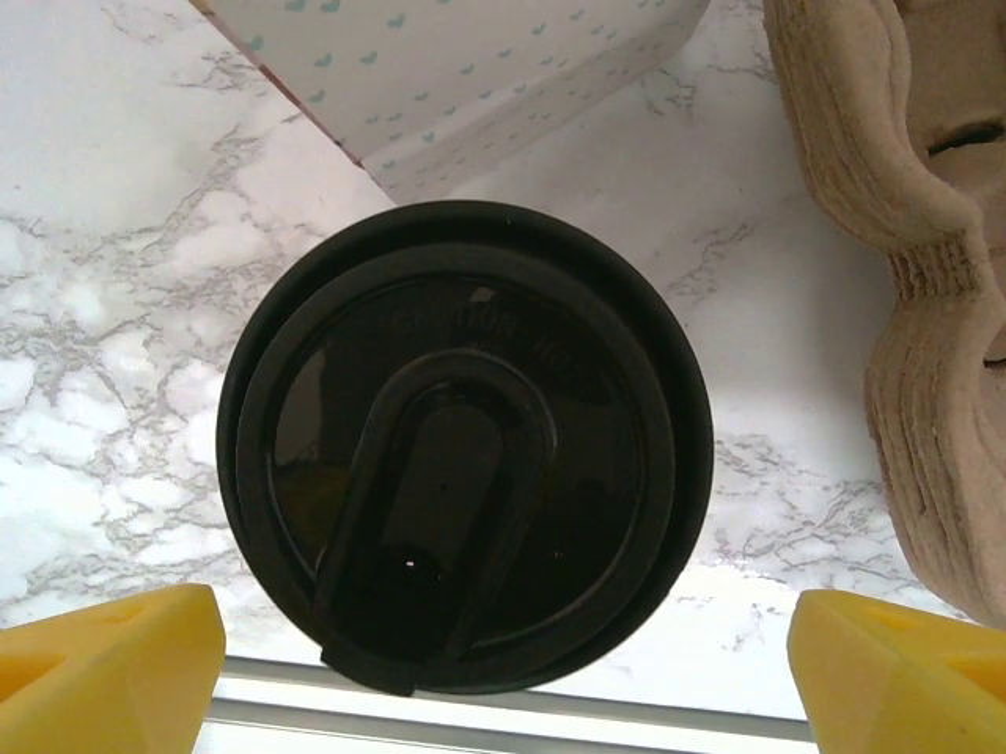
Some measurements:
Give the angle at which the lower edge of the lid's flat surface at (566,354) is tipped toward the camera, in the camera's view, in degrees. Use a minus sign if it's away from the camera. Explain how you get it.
Normal (right, down, forward): x=-0.08, y=0.12, z=-0.99
Result: -5
